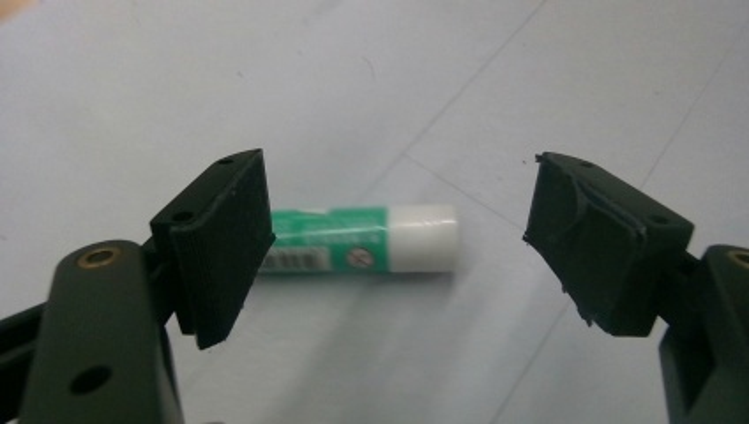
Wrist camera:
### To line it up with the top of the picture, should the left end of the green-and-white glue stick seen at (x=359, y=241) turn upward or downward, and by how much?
0°.

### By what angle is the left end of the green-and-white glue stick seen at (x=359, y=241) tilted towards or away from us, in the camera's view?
Away from us by 4°.

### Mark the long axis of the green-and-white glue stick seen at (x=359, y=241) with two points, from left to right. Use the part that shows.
(x=261, y=242) and (x=457, y=241)

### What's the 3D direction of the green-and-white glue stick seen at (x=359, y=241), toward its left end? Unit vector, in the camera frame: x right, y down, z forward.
(-1.00, 0.00, 0.02)

